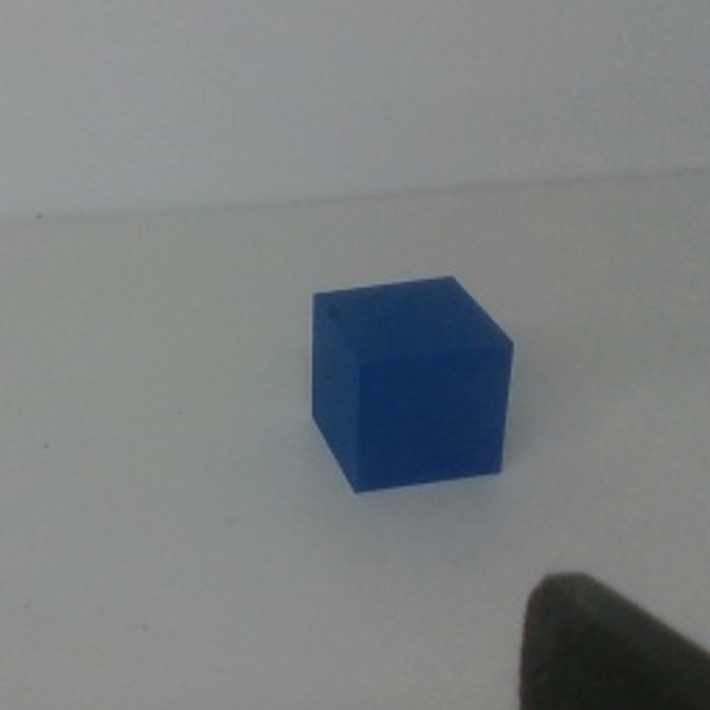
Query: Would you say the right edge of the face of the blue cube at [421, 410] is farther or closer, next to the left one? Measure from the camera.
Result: farther
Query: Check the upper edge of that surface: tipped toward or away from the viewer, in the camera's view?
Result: toward the viewer
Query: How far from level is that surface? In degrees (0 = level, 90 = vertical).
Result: 87 degrees
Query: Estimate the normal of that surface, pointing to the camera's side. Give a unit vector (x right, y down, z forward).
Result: [0.29, 0.52, -0.81]
